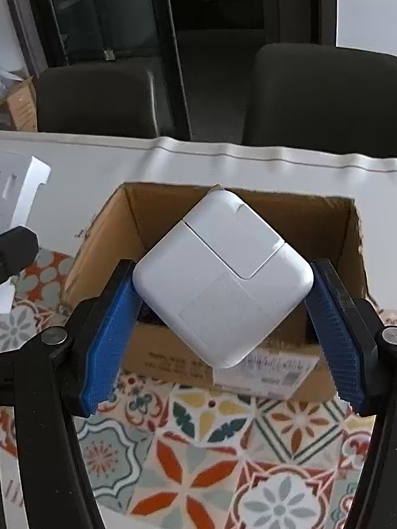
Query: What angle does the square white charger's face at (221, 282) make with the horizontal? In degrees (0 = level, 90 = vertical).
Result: 36°
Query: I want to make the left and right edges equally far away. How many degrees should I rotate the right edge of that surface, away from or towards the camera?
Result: Turn it away from the camera by 4°
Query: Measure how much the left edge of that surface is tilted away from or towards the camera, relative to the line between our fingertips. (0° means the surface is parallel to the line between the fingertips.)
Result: Away by 3°
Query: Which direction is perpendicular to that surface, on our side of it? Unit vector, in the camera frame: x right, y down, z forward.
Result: x=-0.12, y=0.00, z=-0.99
